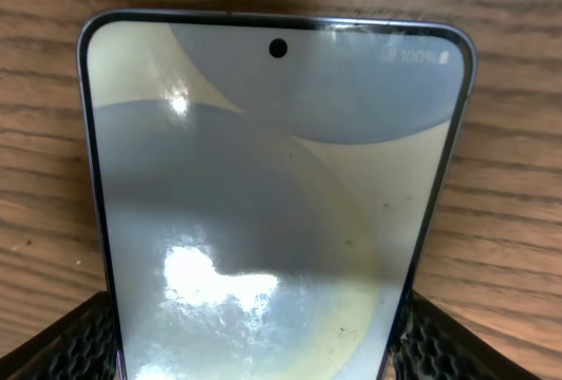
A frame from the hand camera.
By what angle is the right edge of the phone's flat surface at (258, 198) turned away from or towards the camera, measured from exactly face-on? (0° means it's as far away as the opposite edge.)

Away from the camera by 1°

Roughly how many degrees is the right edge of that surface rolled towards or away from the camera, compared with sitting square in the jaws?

Towards the camera by 1°

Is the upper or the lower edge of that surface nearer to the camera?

The upper edge

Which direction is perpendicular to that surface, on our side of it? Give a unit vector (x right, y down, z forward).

[0.08, 0.39, -0.92]

